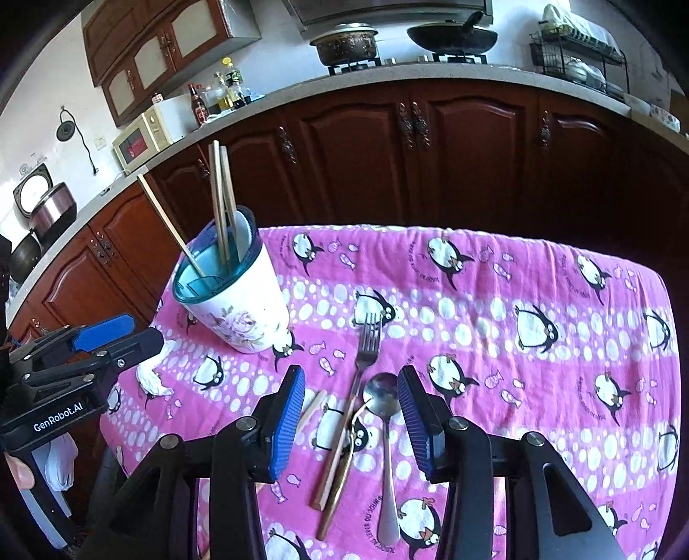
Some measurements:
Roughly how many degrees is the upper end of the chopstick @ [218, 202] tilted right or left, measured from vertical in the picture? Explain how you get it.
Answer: Ends: upper [214, 140]; lower [226, 264]
Result: Left by 6°.
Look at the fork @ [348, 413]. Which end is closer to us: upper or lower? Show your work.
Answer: Ends: lower [316, 509]; upper [377, 314]
Axis, upper to lower (right, down, forward): x=-0.28, y=0.68, z=-0.68
Result: Lower.
